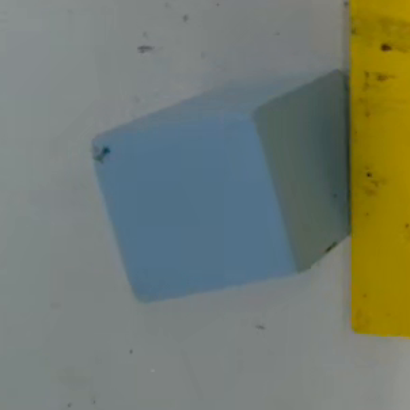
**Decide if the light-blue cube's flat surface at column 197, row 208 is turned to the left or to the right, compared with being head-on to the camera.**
To the left.

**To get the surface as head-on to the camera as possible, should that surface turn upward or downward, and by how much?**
Turn it upward by 24°.

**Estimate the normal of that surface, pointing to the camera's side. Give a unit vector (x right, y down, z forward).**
x=-0.50, y=0.36, z=-0.79

